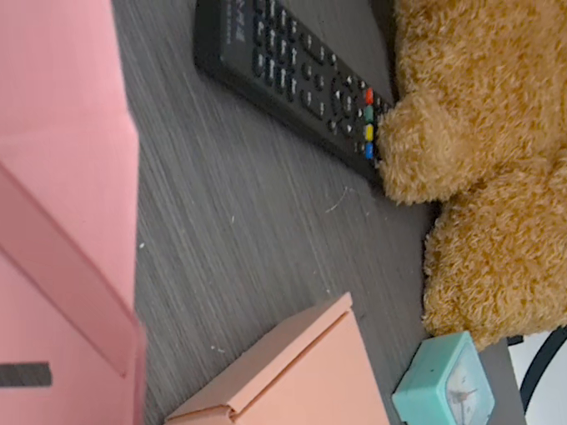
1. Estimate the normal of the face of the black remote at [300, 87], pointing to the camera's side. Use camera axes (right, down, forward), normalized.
[0.82, -0.21, -0.53]
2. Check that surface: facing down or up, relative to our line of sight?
Up
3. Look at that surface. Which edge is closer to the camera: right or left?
Left
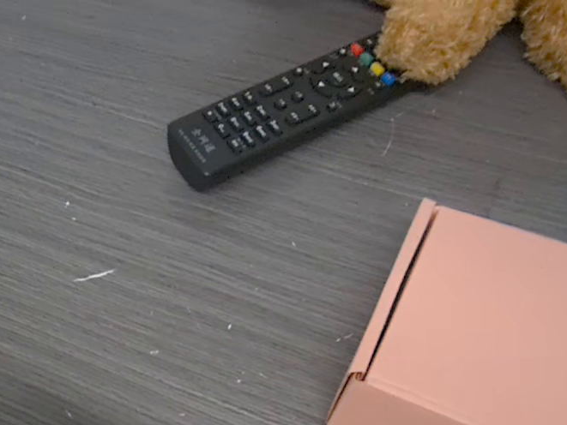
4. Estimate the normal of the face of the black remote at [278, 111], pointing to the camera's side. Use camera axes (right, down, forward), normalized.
[0.24, -0.71, -0.66]
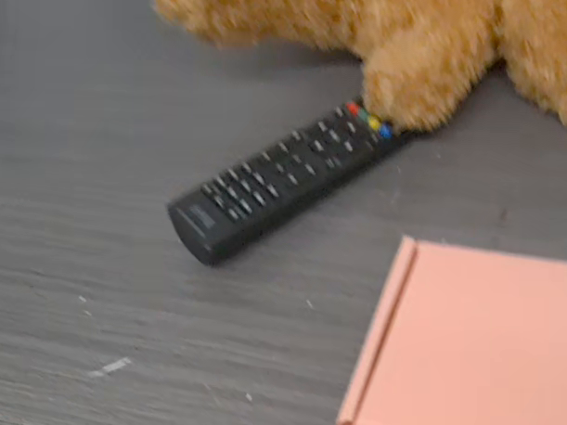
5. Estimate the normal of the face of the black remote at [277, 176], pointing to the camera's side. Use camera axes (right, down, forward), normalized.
[-0.08, -0.80, -0.60]
